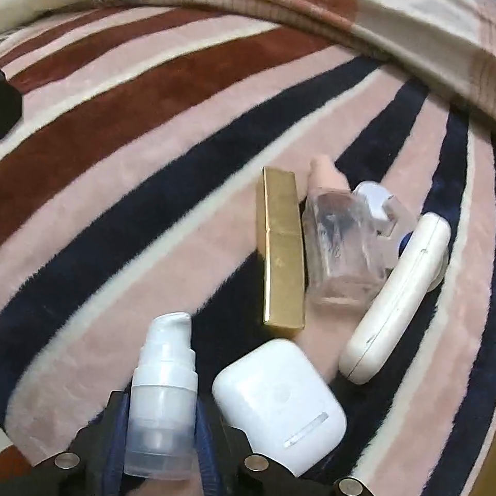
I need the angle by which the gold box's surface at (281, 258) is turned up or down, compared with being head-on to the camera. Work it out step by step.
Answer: Normal (right, down, forward): (0.21, -0.49, -0.84)
Result: 29 degrees up
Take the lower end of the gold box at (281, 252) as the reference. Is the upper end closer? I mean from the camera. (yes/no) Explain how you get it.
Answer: Ends: upper (271, 166); lower (284, 339)
Axis, lower to upper (right, down, forward): (-0.01, -0.85, 0.52)
Result: no
